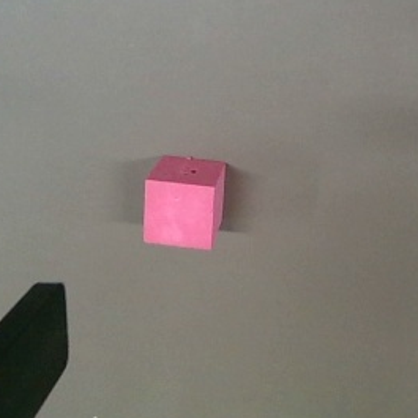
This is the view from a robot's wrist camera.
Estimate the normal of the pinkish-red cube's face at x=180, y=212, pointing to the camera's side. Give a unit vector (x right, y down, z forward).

x=-0.18, y=0.40, z=-0.90

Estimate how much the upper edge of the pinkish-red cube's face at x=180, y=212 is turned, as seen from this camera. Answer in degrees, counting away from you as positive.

-24

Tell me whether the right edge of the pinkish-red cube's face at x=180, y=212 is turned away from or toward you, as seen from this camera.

toward

